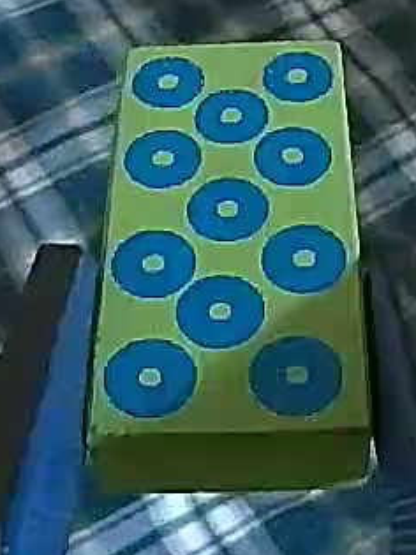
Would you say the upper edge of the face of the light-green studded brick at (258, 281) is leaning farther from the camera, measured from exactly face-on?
Yes
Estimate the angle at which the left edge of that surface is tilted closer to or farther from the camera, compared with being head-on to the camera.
Farther from the camera by 5 degrees
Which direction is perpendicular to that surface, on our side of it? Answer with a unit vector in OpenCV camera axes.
x=-0.11, y=-0.50, z=-0.86
